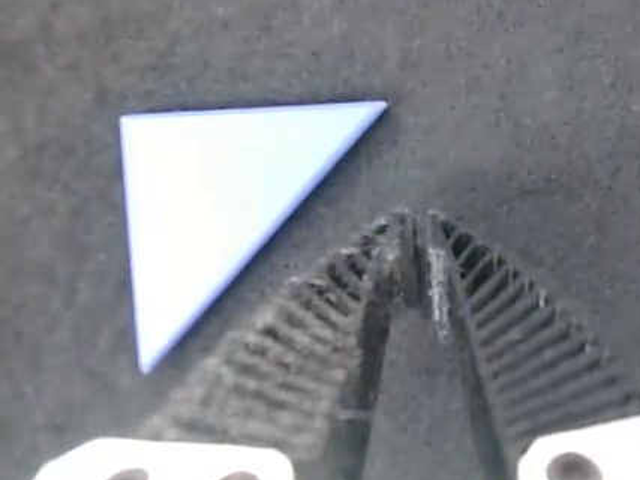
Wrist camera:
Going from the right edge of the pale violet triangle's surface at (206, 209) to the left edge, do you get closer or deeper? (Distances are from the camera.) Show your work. Normal (right, down, forward): [-0.15, 0.12, -0.98]
Result: Deeper
